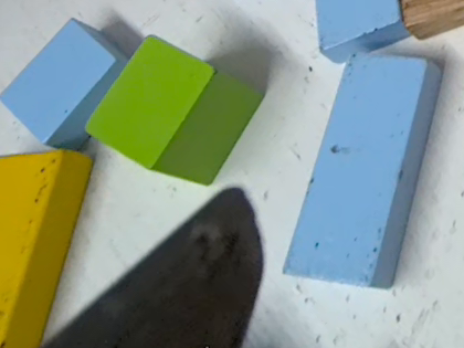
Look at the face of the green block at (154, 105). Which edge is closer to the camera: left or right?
right

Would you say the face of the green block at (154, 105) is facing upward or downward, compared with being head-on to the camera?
up

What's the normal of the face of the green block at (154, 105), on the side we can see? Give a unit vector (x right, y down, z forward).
x=-0.43, y=-0.26, z=-0.86

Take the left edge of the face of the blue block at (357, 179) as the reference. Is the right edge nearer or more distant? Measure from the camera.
nearer

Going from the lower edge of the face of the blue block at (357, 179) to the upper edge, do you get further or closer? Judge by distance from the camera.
further

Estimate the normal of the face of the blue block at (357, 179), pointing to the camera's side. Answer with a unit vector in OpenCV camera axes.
x=-0.50, y=-0.22, z=-0.84

